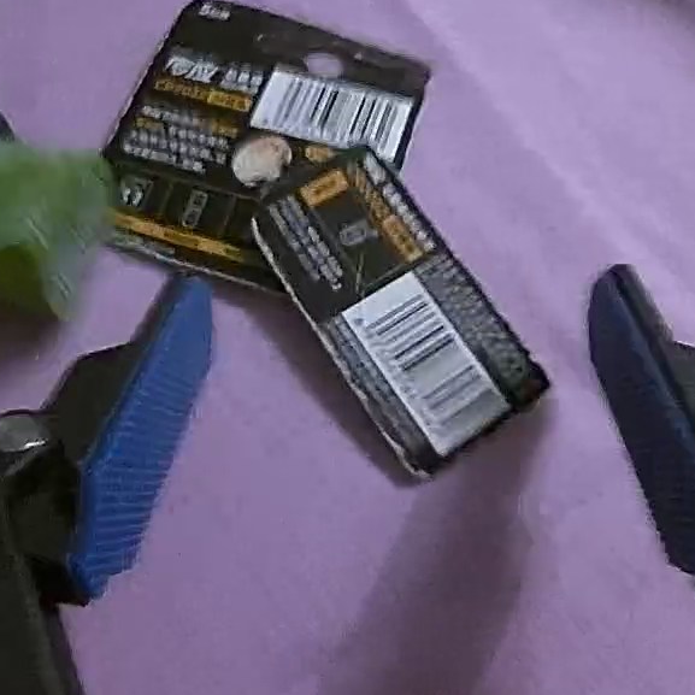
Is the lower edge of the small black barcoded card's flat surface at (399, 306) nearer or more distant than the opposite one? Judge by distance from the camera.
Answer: Nearer
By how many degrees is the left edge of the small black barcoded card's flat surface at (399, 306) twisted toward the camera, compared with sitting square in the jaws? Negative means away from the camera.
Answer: 6
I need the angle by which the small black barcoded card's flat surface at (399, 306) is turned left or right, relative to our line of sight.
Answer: Right by 7°
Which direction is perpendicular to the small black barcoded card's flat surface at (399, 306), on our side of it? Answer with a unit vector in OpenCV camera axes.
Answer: x=0.05, y=-0.30, z=-0.95
